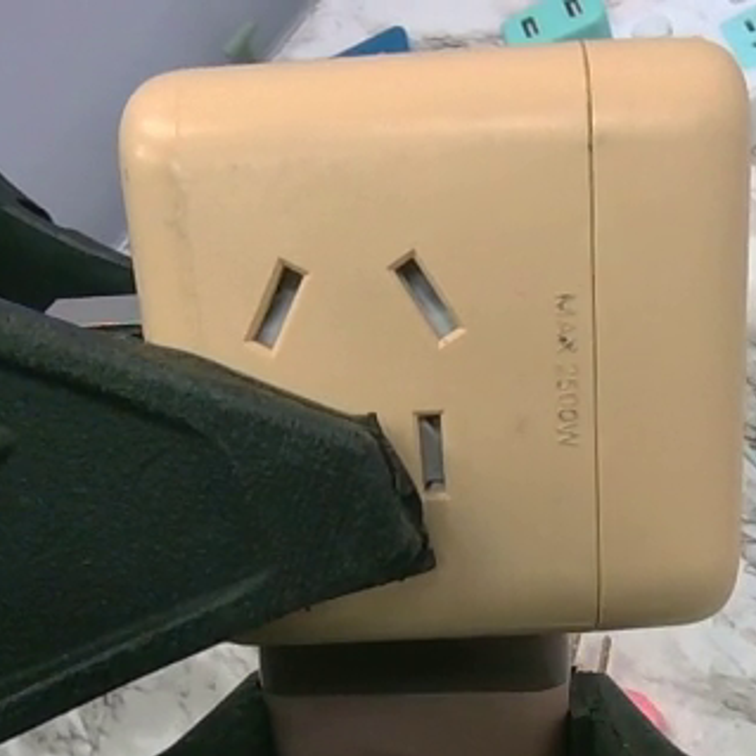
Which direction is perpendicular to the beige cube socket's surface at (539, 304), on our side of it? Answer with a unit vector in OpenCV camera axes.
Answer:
x=-0.10, y=0.10, z=-0.99
